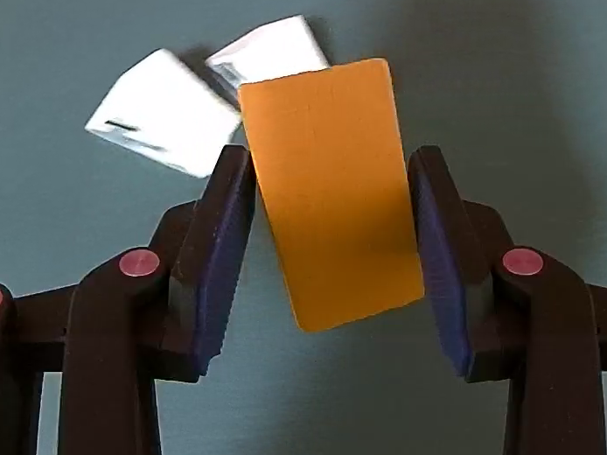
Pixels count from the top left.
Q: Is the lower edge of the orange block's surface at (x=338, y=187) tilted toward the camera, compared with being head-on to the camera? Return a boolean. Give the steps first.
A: Normal (right, down, forward): (0.14, 0.41, -0.90)
Result: False
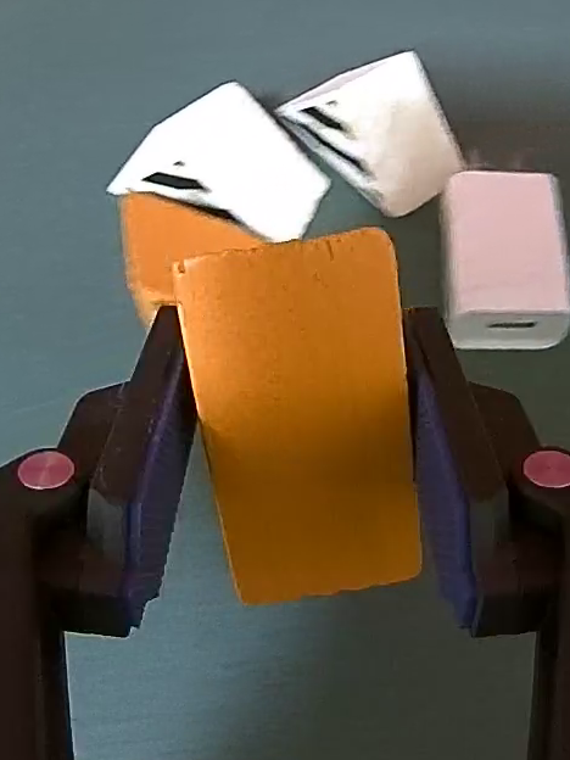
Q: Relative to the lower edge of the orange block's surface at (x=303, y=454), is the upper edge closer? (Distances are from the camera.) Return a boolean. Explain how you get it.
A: Normal (right, down, forward): (0.03, 0.44, -0.90)
Result: True
